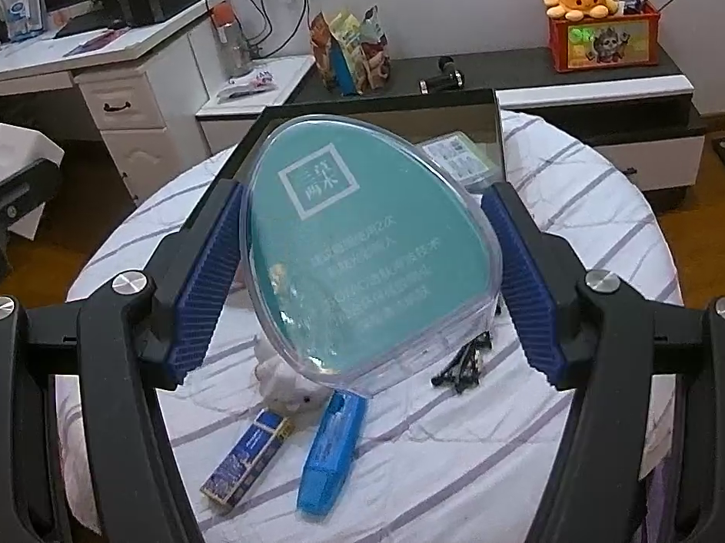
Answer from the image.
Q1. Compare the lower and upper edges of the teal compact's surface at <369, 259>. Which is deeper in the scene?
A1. The upper edge.

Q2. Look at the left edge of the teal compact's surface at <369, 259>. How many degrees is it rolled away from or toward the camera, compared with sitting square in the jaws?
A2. 11 degrees away from the camera.

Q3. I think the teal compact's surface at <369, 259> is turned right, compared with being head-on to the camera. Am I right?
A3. Nope.

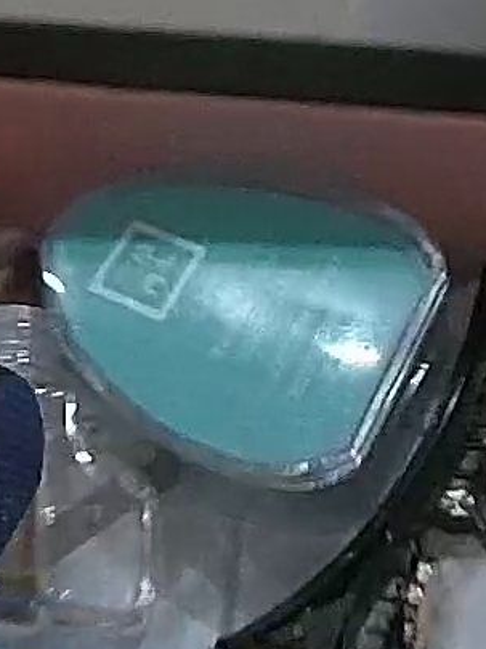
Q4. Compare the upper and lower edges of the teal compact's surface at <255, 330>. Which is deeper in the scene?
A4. The upper edge.

